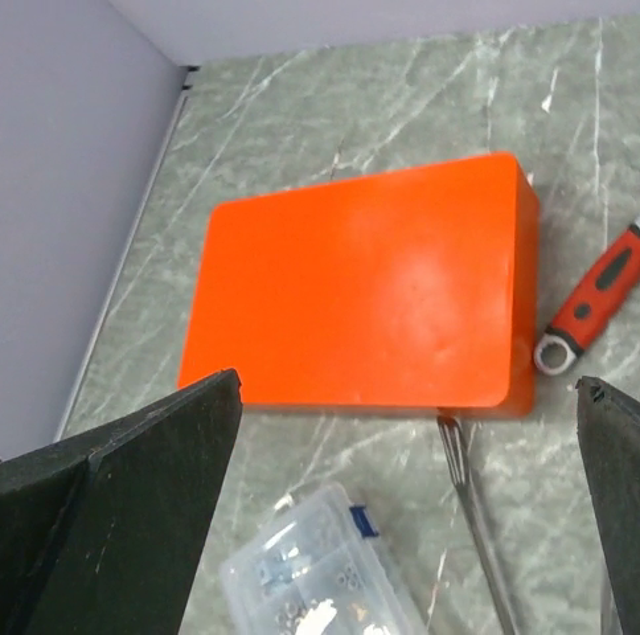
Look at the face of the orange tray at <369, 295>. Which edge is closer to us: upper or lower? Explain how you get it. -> Normal (right, down, forward): (-0.57, -0.29, -0.77)
Result: lower
